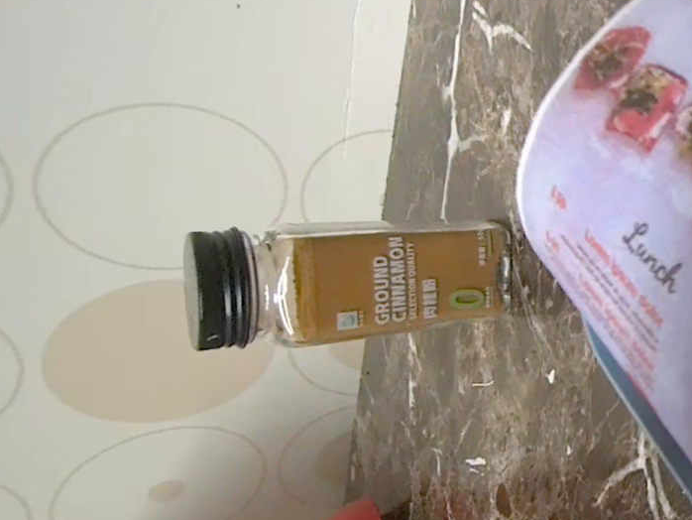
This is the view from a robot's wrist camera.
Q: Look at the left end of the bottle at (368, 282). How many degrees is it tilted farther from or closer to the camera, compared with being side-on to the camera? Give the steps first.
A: Ends: left (185, 298); right (512, 270)
Axis, right to left (right, down, forward): [-0.99, 0.05, -0.16]
Result: closer by 10°
